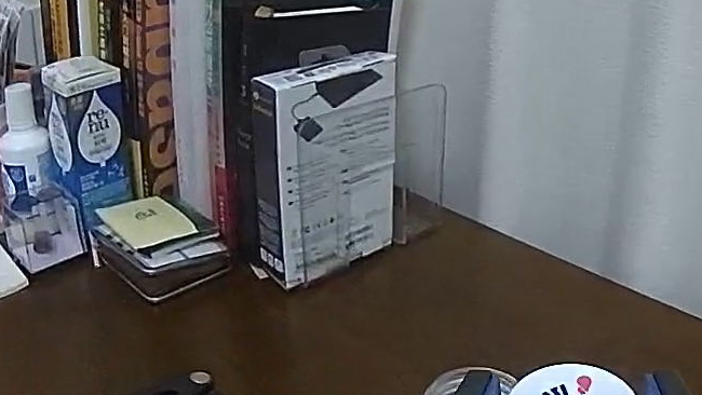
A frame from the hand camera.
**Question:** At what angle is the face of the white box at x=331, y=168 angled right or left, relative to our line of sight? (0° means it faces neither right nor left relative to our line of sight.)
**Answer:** 39 deg right

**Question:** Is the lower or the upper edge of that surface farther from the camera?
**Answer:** lower

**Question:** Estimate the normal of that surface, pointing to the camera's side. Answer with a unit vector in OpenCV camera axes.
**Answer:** x=0.62, y=0.32, z=-0.72

